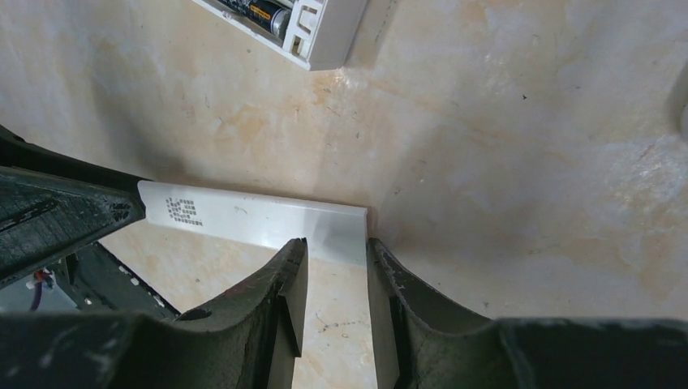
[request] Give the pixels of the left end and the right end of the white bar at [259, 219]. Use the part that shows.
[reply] [134, 200] and [369, 236]
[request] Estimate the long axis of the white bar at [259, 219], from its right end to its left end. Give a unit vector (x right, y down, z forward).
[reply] (-0.90, -0.09, 0.42)
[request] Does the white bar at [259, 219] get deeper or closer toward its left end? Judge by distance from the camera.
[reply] Deeper
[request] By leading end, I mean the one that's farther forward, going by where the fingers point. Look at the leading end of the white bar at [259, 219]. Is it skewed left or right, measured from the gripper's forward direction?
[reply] Left
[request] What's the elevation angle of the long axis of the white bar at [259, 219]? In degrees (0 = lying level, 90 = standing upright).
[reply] 6°
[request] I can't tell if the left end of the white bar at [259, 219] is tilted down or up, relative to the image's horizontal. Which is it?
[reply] Up
